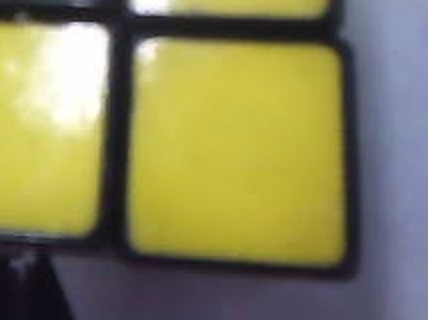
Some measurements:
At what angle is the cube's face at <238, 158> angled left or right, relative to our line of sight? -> 0°
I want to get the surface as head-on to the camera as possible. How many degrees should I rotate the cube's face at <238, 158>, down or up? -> turn it 4° down
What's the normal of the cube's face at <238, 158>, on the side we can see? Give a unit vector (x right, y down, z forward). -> x=-0.03, y=-0.07, z=-1.00
